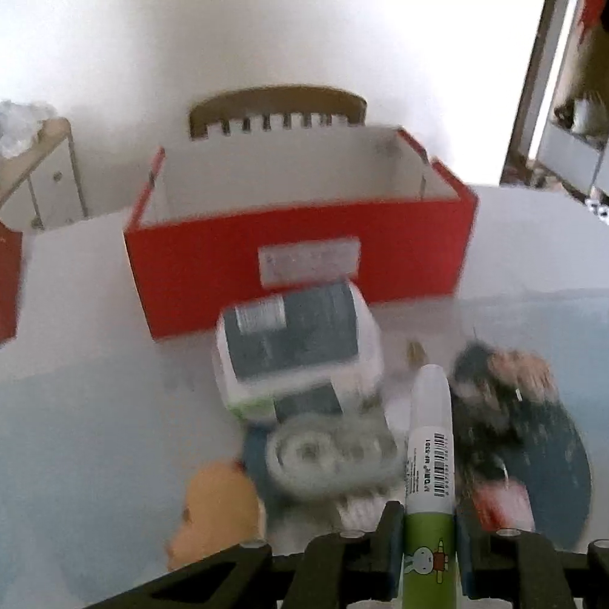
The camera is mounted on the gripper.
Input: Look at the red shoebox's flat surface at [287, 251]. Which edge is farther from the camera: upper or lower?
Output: The lower edge.
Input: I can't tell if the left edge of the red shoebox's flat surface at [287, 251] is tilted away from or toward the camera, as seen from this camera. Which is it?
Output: Toward the camera.
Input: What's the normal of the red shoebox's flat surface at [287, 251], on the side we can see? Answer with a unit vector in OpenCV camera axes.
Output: (0.17, 0.64, -0.75)
